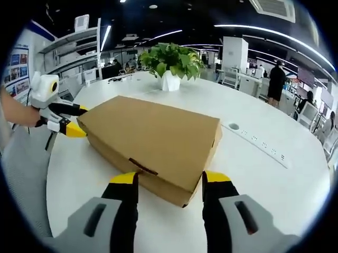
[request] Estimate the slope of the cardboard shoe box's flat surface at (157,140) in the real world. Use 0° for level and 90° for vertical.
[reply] 1 degree
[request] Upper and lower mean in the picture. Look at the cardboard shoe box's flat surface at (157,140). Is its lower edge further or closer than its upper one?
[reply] closer
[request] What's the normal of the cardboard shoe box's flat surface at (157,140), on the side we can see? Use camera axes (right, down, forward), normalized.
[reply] (-0.02, -0.81, -0.58)
